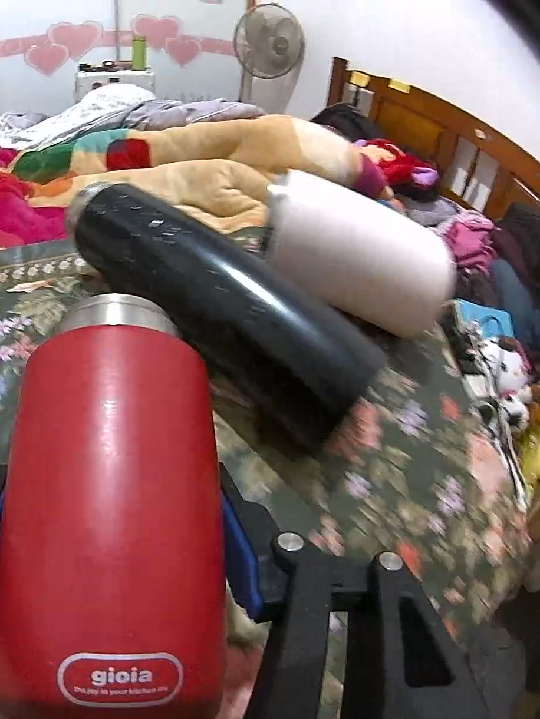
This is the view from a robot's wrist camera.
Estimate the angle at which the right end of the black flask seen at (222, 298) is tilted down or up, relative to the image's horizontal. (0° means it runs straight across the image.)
38° down
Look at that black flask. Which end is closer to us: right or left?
the right end
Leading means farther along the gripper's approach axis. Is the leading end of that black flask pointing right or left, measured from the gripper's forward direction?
left
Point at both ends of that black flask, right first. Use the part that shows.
(352, 412) and (79, 200)
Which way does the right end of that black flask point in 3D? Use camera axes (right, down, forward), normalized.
[0.75, 0.64, -0.18]
